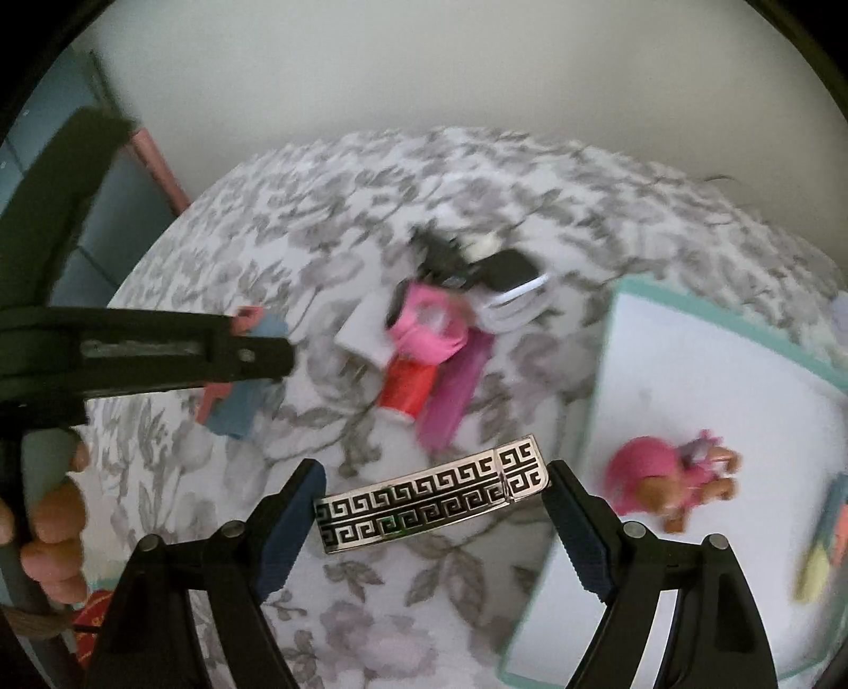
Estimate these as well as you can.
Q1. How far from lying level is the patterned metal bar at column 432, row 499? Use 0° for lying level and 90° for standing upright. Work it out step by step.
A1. Ends: left column 317, row 529; right column 543, row 458
Axis, right to left (right, down, forward): [-0.95, 0.28, -0.12]
Up: [-0.21, -0.54, -0.82]
Result: 8°

